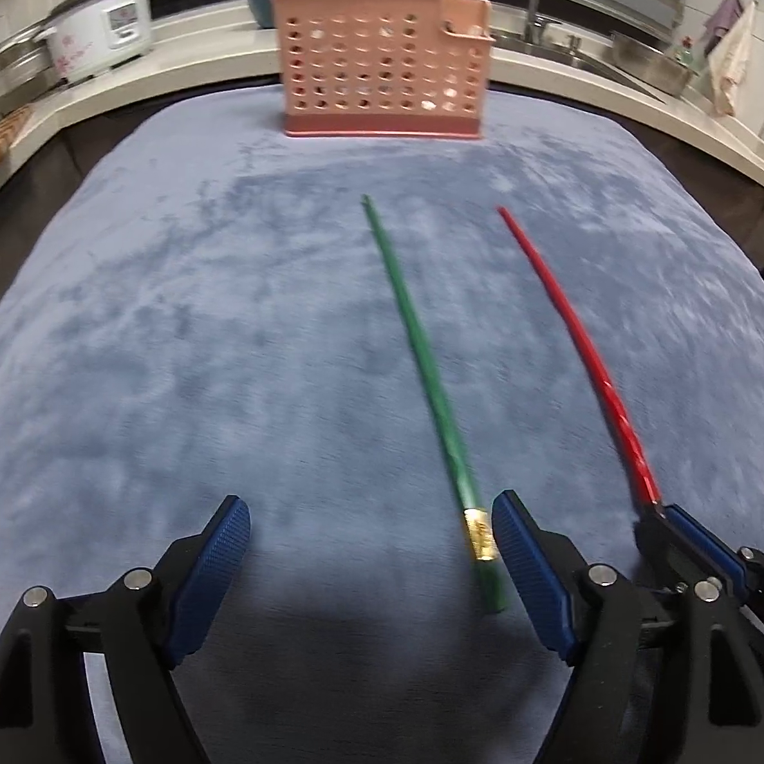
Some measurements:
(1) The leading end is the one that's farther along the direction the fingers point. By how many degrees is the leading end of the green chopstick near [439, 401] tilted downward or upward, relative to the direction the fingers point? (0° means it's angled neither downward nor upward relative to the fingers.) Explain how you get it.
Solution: Ends: upper [364, 195]; lower [500, 611]
Axis, lower to upper (right, down, forward): x=-0.22, y=-0.83, z=0.51
Fingers: x=-0.05, y=-0.24, z=0.97
Result: 44° up
